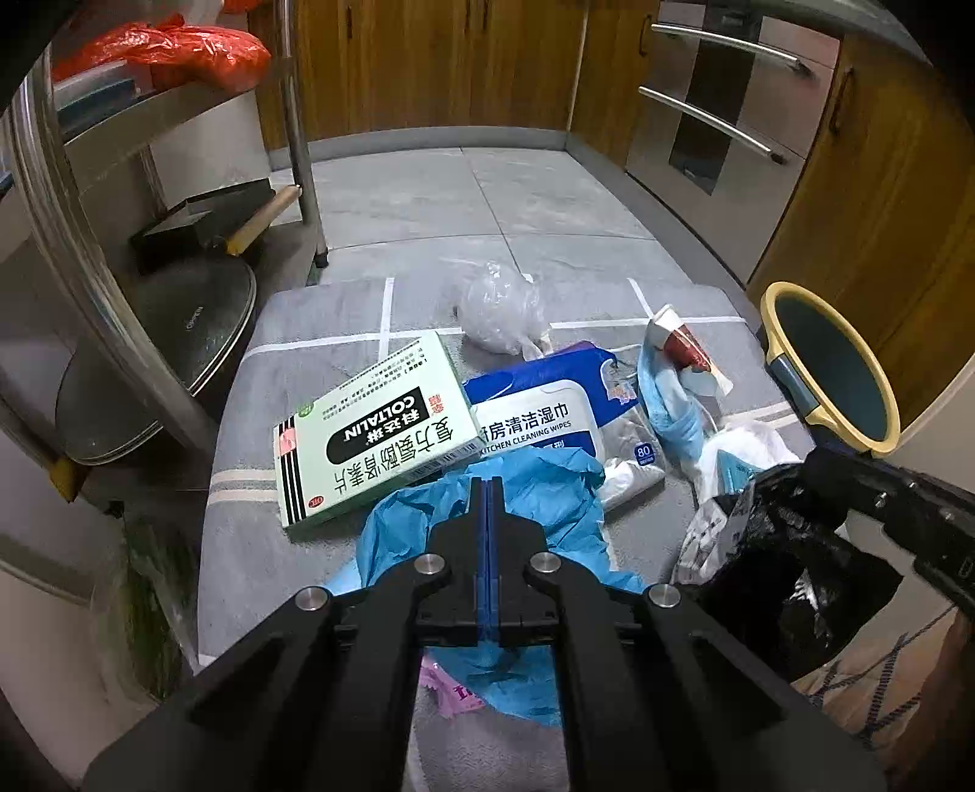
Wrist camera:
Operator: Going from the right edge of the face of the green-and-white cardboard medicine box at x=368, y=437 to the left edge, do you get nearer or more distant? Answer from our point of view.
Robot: more distant
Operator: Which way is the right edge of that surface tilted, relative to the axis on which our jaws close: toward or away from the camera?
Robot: toward the camera
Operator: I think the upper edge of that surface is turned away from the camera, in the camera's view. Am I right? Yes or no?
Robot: yes
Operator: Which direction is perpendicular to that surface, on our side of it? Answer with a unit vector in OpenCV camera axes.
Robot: x=-0.29, y=-0.41, z=-0.87
